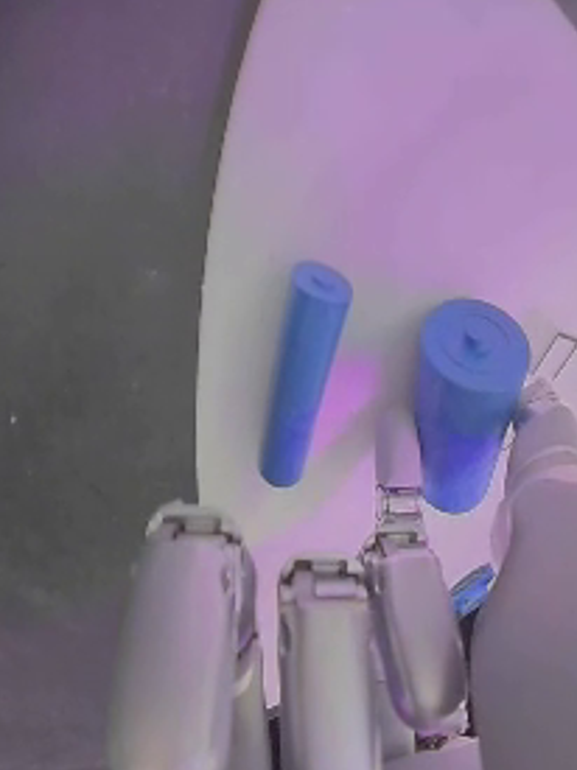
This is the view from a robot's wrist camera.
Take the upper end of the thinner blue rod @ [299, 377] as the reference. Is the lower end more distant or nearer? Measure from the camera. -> more distant
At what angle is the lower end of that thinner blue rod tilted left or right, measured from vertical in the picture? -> 12° left
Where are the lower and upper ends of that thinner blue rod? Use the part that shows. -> [279, 487] and [326, 268]
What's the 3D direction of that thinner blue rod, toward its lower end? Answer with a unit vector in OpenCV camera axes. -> x=-0.19, y=0.79, z=0.59
